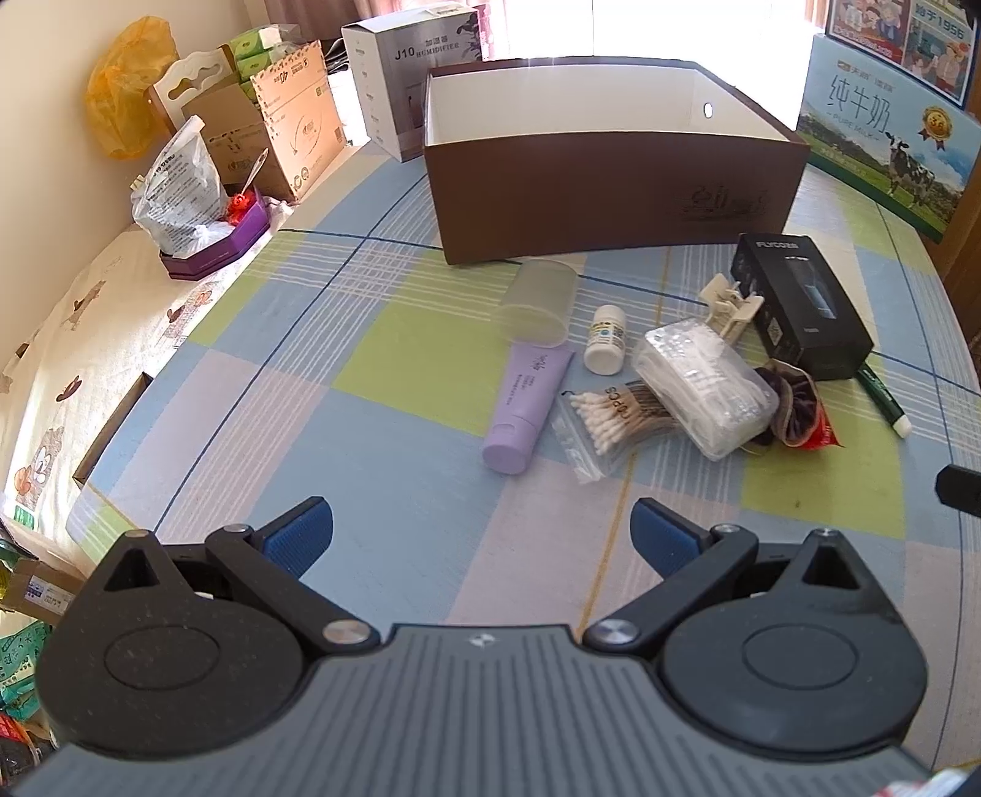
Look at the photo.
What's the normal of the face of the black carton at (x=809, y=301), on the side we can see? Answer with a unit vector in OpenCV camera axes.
[-0.11, -0.53, -0.84]

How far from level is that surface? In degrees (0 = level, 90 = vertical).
3°.

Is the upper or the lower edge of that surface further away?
The upper edge.

